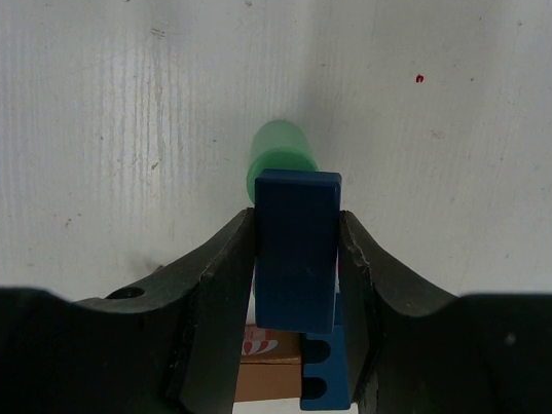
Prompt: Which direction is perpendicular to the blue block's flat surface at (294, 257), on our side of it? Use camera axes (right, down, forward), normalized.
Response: [-0.16, 0.35, -0.92]

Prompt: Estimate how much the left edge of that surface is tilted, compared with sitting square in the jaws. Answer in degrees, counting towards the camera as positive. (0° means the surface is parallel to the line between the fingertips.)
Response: -4

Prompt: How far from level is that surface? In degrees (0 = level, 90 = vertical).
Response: 10°

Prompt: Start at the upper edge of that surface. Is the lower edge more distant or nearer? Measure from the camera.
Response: more distant

